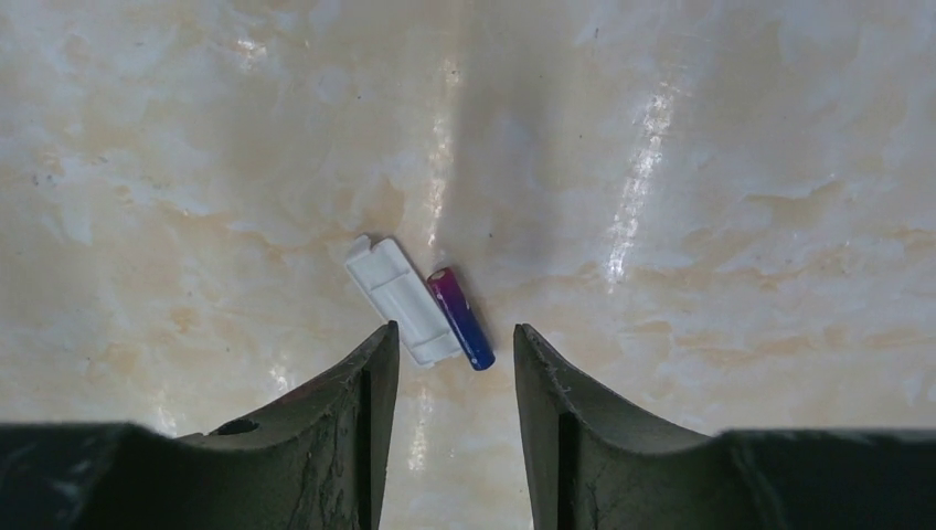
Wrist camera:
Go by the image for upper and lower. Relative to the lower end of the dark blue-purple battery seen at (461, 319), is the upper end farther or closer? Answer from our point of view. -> Closer
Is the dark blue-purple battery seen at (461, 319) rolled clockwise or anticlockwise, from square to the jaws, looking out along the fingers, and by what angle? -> Anticlockwise by 32°
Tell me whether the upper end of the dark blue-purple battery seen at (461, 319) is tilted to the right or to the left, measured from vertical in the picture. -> To the left
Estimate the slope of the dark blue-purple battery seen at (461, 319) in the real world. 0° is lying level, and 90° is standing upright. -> 5°
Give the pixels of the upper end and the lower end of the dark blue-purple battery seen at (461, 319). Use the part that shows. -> (435, 272) and (488, 367)
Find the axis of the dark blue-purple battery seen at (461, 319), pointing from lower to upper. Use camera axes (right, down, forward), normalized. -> [-0.45, -0.86, -0.25]
